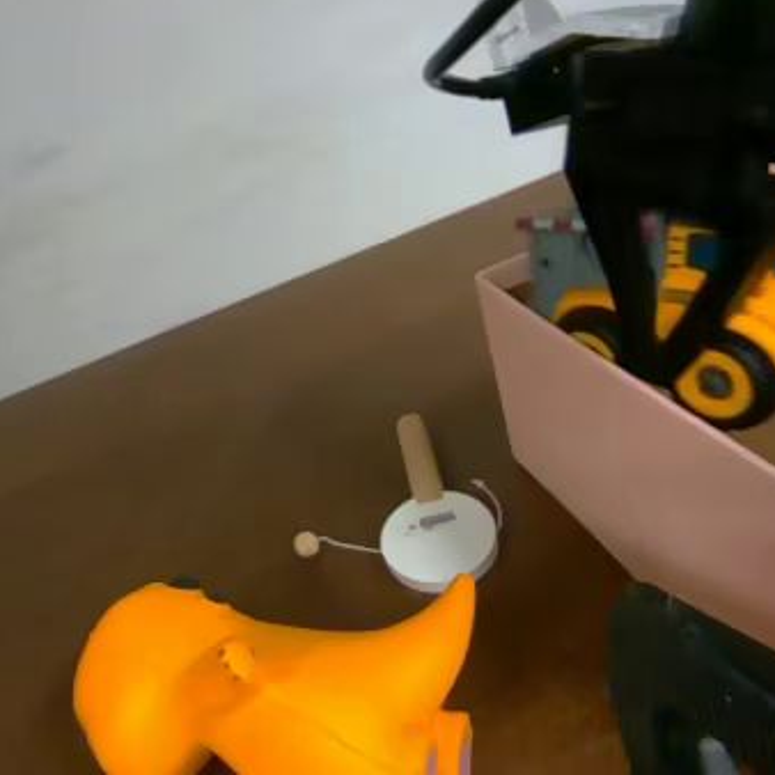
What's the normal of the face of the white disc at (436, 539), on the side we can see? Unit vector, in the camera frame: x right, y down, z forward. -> x=-0.30, y=-0.77, z=-0.57
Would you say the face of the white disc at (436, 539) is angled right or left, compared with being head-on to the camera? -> Left
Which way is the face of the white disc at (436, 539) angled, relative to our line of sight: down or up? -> Up
